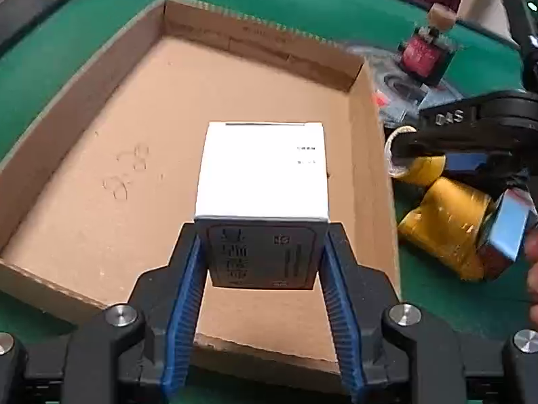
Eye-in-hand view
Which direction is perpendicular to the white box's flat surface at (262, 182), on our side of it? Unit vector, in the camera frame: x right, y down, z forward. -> x=0.01, y=-0.54, z=-0.84
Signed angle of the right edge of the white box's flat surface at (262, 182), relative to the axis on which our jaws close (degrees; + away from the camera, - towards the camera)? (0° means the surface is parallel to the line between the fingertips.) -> -1
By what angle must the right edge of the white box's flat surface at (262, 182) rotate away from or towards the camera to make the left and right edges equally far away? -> 0°
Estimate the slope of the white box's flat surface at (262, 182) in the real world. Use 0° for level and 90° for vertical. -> 18°
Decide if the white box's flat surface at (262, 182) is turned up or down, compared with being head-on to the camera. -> Up
